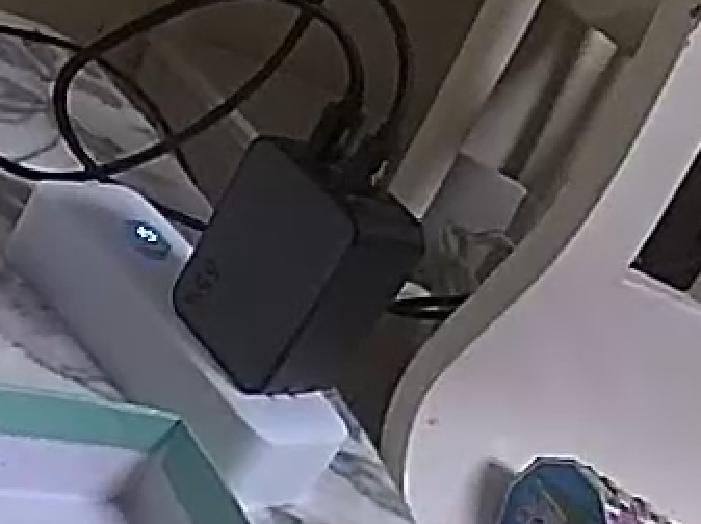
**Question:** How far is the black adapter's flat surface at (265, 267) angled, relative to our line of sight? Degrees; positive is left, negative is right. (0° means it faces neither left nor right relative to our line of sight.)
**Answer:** 37

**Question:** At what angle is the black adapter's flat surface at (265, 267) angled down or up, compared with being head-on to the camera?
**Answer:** Down by 1°.

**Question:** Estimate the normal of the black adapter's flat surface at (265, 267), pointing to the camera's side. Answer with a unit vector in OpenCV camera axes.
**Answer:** (-0.54, 0.00, -0.84)

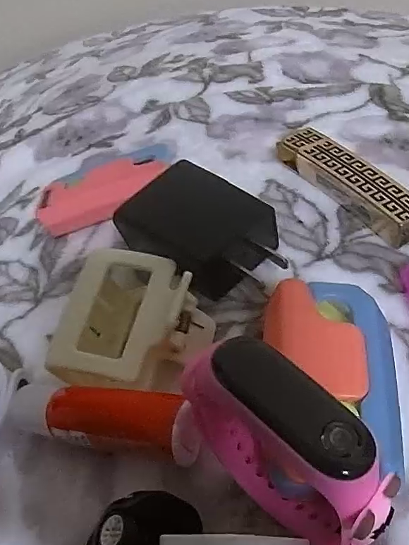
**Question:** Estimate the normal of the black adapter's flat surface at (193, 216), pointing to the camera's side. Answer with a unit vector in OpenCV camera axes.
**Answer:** (-0.18, -0.56, -0.81)

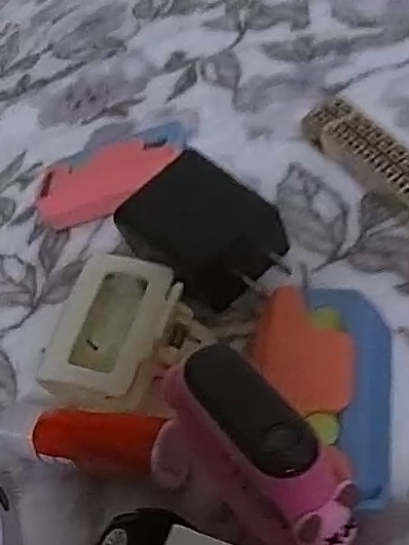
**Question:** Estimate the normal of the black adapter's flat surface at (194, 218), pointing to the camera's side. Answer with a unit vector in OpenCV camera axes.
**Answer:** (-0.28, -0.54, -0.79)

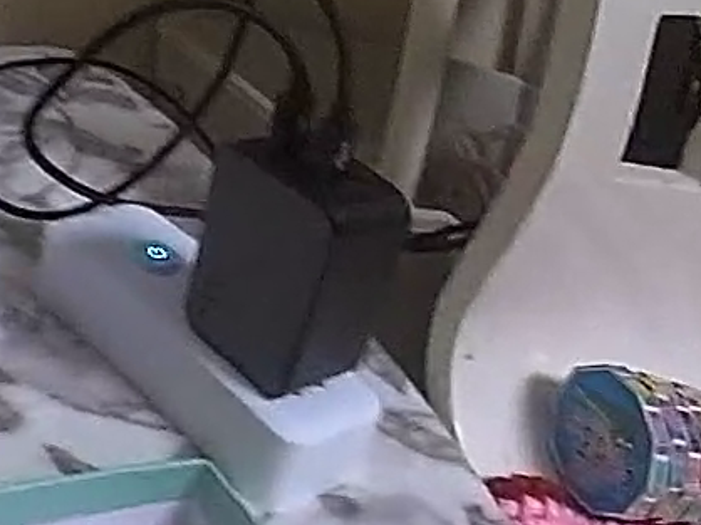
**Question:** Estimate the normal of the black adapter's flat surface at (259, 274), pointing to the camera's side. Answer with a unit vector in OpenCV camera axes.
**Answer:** (-0.60, 0.21, -0.78)

